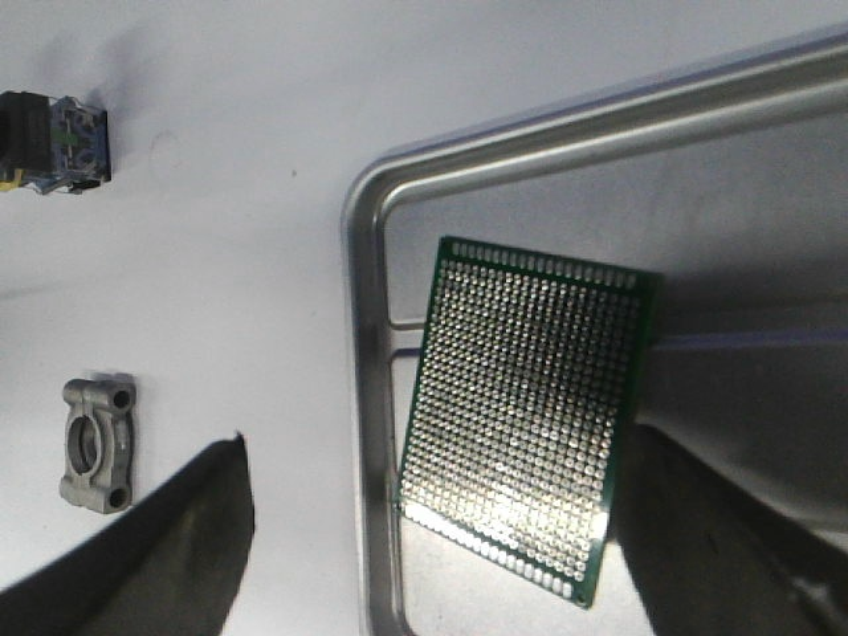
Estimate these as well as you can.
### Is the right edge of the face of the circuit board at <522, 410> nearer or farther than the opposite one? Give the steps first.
Normal (right, down, forward): x=-0.62, y=0.00, z=-0.79
Result: nearer

